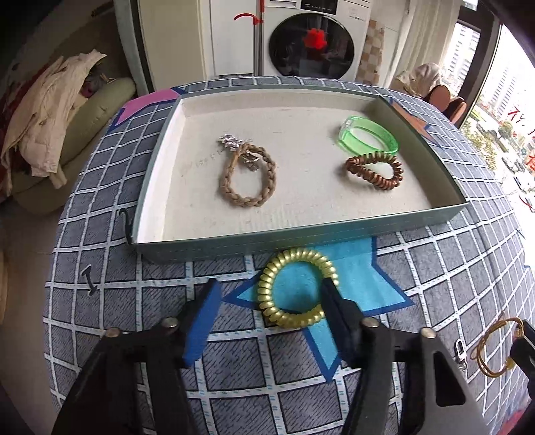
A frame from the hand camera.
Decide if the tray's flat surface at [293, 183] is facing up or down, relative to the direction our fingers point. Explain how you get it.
Normal (right, down, forward): x=0.03, y=-0.51, z=-0.86
Fingers: x=0.00, y=-0.21, z=0.98
Result: up
